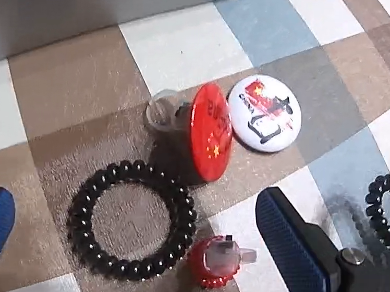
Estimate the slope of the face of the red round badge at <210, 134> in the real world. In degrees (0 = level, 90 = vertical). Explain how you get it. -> Normal (right, down, forward): [0.86, 0.01, -0.51]
Up: [0.28, -0.31, -0.91]
Result: 46°
